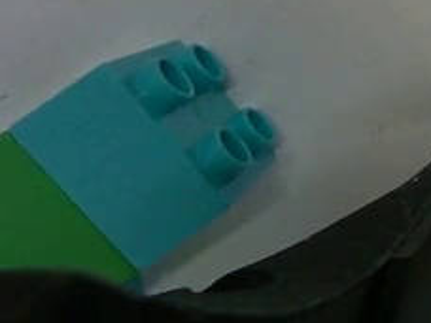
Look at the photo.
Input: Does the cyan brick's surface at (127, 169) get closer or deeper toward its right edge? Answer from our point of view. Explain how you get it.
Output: Normal (right, down, forward): [-0.30, 0.27, -0.91]
Result: Closer
